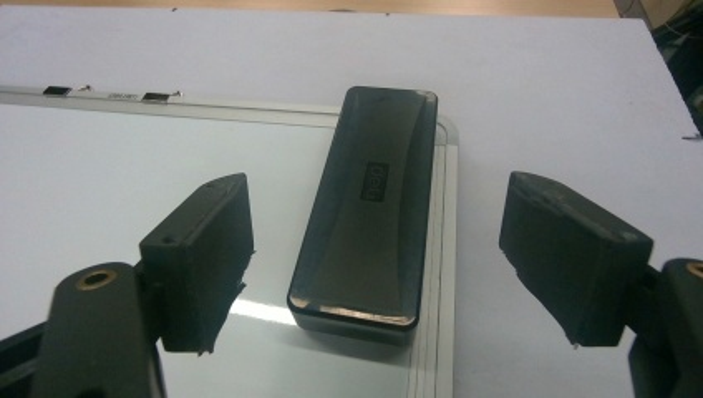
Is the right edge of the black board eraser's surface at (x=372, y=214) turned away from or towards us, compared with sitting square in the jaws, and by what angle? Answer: 4 deg towards.
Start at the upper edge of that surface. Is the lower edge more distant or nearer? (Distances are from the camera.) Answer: Nearer.
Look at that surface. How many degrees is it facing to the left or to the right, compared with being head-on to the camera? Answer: 1 deg left.
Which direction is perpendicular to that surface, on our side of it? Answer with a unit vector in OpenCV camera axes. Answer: x=-0.07, y=-0.54, z=-0.84
